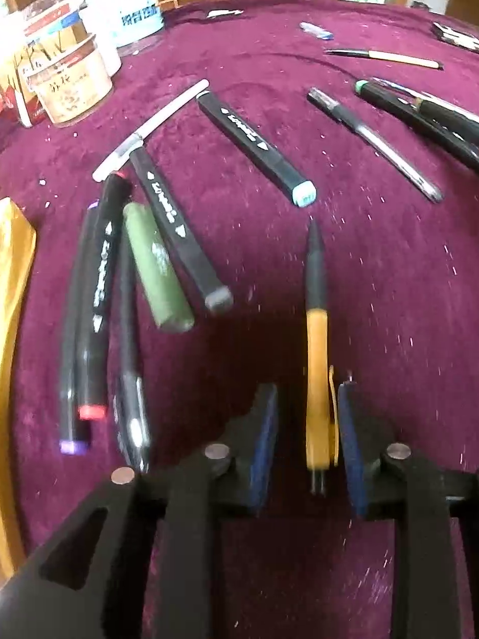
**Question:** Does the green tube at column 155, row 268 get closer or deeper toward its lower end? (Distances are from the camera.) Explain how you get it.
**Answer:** Ends: lower column 178, row 335; upper column 136, row 200
Axis, upper to lower (right, down, forward): [0.41, 0.83, -0.37]
Result: Closer

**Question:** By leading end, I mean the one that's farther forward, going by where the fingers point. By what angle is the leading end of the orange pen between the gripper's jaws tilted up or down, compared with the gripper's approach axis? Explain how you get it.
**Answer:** Ends: upper column 312, row 220; lower column 321, row 494
Axis, lower to upper (right, down, forward): [0.06, -0.93, 0.37]
Fingers: [0.19, -0.29, 0.94]
Result: Up by 51 degrees

